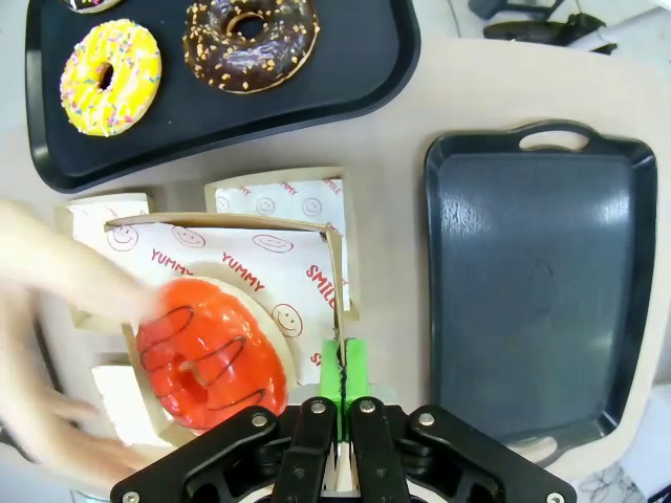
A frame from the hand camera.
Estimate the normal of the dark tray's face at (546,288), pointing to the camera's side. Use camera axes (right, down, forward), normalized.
(-0.02, 0.20, -0.98)
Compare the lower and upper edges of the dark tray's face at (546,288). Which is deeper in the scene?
Lower.
